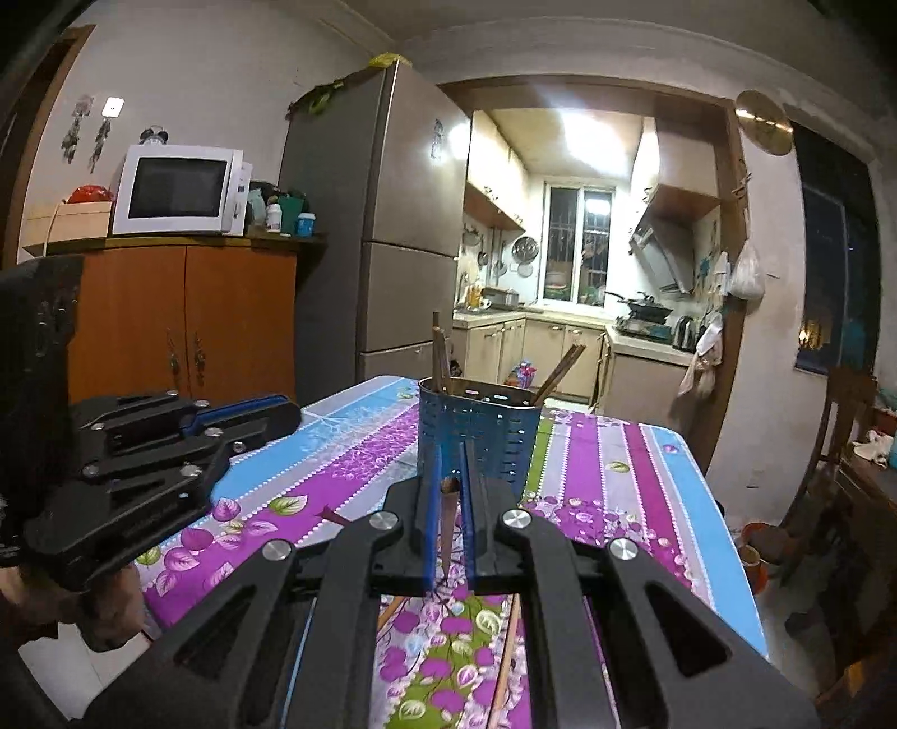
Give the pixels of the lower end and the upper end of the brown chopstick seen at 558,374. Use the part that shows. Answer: 533,405 and 581,343
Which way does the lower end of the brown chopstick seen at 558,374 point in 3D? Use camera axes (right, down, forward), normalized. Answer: x=-0.49, y=0.77, z=0.41
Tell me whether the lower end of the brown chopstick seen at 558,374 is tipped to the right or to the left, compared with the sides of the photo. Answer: To the left
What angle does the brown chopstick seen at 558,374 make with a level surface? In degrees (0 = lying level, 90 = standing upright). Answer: 62°
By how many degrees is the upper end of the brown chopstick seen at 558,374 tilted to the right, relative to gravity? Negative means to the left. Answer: 28
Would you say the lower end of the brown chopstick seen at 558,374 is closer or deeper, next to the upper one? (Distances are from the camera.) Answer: Deeper
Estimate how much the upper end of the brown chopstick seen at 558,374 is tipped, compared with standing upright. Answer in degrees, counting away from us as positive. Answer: -4
